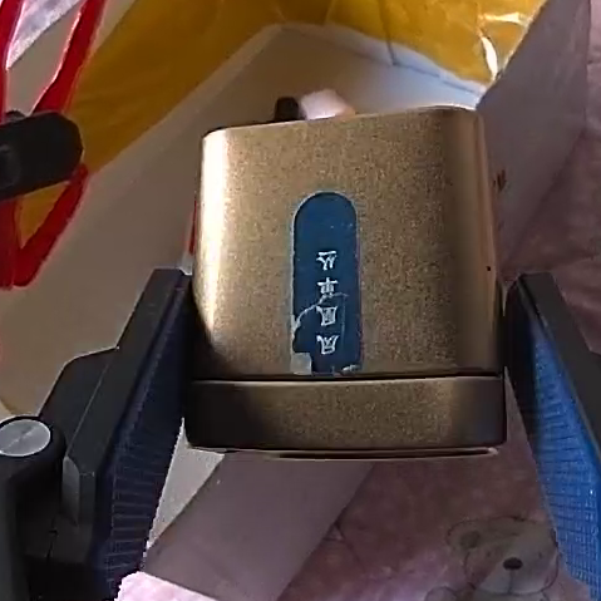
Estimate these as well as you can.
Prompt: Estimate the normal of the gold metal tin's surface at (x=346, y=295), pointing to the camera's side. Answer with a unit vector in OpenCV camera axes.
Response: x=-0.24, y=-0.18, z=-0.95

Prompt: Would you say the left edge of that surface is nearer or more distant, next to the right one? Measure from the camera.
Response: More distant.

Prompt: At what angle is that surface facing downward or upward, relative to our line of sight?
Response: 11 degrees up.

